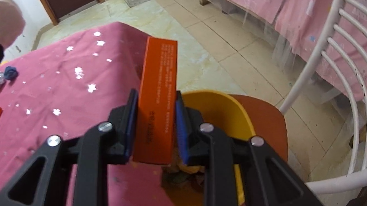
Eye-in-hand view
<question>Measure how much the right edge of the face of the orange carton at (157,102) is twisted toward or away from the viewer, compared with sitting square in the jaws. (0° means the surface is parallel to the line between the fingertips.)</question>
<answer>7 degrees away from the viewer</answer>
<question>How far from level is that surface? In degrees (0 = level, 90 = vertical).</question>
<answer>25 degrees</answer>
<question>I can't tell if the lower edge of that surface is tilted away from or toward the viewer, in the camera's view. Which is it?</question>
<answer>Toward the viewer</answer>
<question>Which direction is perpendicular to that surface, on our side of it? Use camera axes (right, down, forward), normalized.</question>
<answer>(0.27, -0.27, -0.93)</answer>
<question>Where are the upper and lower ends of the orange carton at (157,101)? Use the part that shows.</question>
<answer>(161,37) and (152,164)</answer>
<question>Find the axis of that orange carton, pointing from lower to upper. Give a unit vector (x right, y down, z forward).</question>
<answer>(0.00, -0.96, 0.29)</answer>
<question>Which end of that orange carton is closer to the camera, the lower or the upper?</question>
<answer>The lower end</answer>
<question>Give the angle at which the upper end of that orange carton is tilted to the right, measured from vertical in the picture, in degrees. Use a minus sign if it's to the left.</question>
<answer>4</answer>
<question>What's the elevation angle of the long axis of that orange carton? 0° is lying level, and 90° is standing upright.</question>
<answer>12 degrees</answer>
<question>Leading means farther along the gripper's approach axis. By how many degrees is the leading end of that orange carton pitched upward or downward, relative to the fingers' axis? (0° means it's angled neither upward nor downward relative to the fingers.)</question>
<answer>43 degrees upward</answer>
